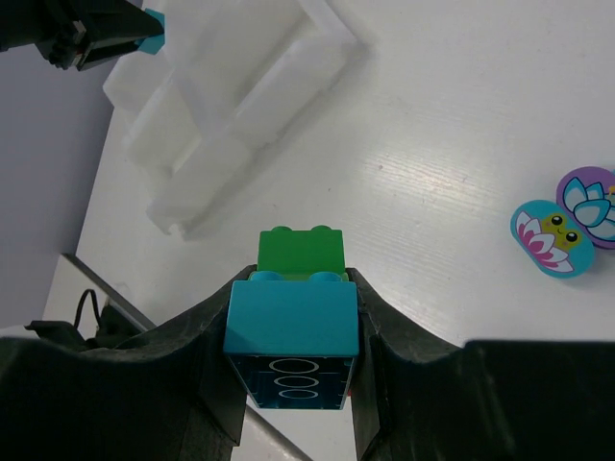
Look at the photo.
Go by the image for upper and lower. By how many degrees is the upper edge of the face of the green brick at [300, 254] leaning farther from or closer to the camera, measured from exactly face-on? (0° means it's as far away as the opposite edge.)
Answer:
Farther by 34°
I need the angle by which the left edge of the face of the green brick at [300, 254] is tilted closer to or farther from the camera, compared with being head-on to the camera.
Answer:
Farther by 3°
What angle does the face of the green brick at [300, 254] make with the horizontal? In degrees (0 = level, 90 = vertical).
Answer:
44°
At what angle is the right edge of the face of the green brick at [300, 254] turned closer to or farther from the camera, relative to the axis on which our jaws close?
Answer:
0°
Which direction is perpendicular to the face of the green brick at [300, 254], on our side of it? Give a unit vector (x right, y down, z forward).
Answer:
(-0.03, -0.60, -0.80)
